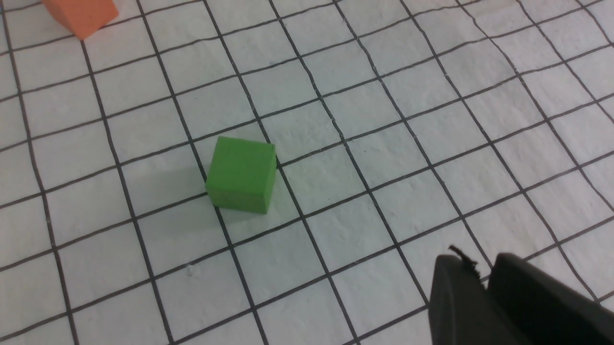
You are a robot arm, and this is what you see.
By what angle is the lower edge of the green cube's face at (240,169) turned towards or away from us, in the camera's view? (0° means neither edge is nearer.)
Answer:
21° towards us
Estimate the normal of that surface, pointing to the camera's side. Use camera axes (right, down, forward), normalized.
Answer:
(0.06, -0.35, -0.94)
